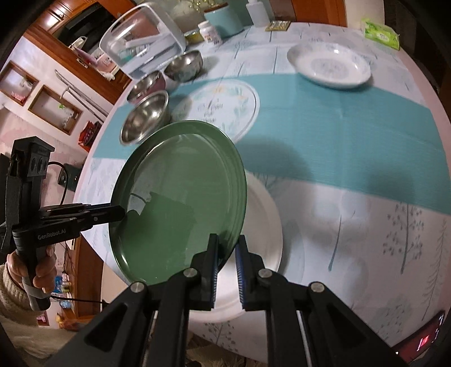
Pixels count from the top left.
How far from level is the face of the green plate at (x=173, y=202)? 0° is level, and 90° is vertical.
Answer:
6°
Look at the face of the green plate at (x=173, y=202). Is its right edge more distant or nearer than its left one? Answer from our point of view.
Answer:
nearer
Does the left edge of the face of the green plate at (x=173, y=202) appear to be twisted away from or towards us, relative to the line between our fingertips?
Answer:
away
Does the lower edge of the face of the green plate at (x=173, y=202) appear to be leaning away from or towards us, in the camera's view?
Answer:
towards
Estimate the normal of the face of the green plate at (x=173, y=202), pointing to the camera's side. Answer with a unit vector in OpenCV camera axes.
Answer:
x=-0.44, y=-0.25, z=-0.86
